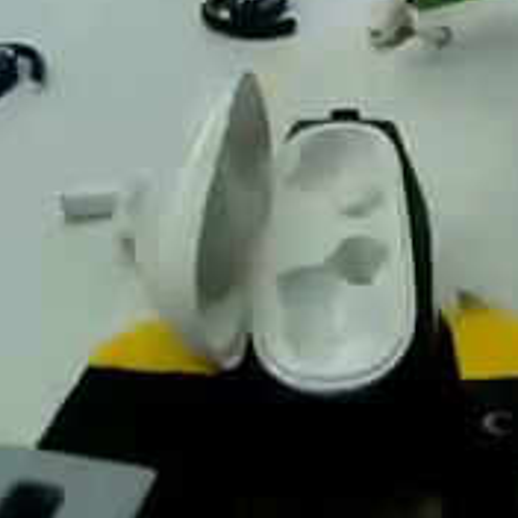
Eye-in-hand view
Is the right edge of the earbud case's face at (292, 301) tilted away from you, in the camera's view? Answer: no
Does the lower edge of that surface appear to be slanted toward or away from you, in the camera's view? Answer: toward me
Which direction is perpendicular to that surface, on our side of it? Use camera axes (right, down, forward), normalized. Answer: [-0.17, -0.63, -0.76]
